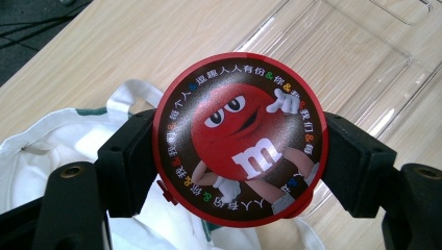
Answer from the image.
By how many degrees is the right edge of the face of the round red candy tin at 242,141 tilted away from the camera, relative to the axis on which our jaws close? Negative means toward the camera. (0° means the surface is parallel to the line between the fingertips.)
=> -1
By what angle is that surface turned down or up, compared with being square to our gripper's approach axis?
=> 21 degrees up
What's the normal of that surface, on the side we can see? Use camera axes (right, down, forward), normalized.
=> (-0.02, -0.06, -1.00)
